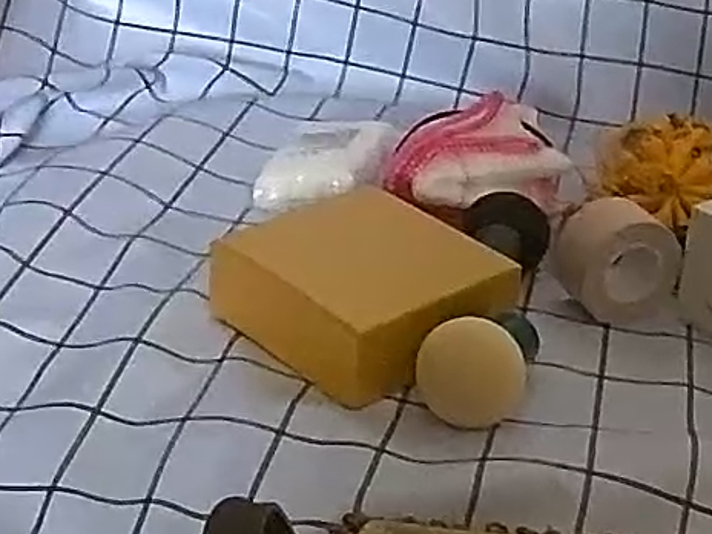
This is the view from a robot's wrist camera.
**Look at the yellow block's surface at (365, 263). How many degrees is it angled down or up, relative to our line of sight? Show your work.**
Normal (right, down, forward): x=0.06, y=-0.86, z=-0.50
Result: 60° up

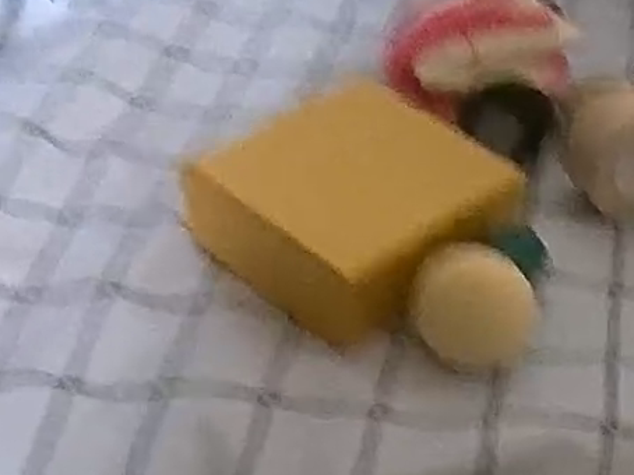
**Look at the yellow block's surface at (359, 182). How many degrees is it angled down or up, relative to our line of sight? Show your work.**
Normal (right, down, forward): x=-0.01, y=-0.76, z=-0.65
Result: 53° up

